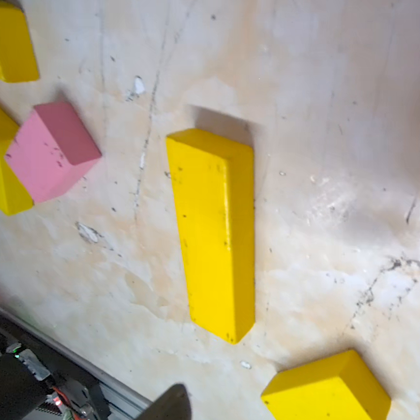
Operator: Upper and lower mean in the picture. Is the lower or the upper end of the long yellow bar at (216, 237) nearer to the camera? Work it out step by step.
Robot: Ends: upper (212, 129); lower (222, 346)
Axis, lower to upper (right, down, forward): (-0.04, -0.87, -0.49)
Result: The upper end
